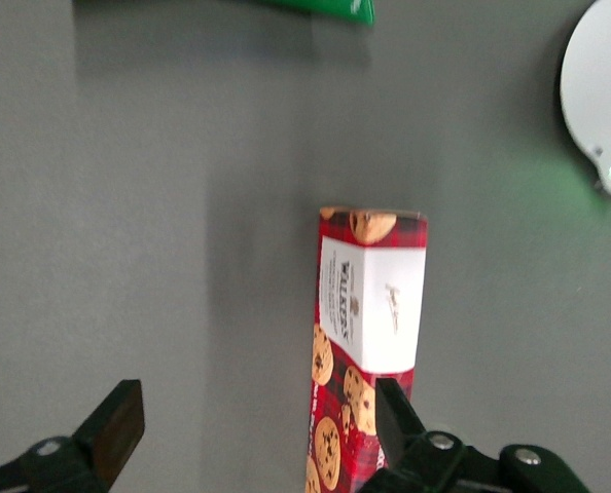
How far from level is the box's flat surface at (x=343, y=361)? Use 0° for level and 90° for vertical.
86 deg
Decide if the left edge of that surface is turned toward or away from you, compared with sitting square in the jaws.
away
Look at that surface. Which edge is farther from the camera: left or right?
left
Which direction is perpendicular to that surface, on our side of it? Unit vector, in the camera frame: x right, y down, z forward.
x=-0.95, y=0.00, z=-0.33
